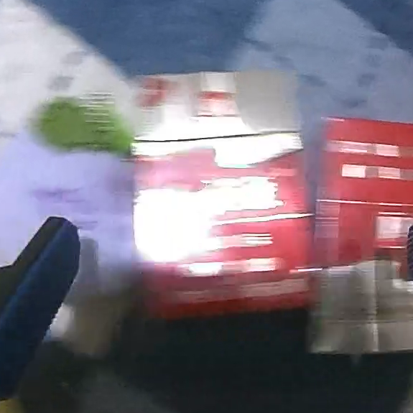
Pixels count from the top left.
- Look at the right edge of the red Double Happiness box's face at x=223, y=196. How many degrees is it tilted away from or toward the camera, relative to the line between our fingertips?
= Away from the camera by 4°
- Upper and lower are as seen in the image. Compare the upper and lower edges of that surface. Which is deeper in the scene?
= The upper edge
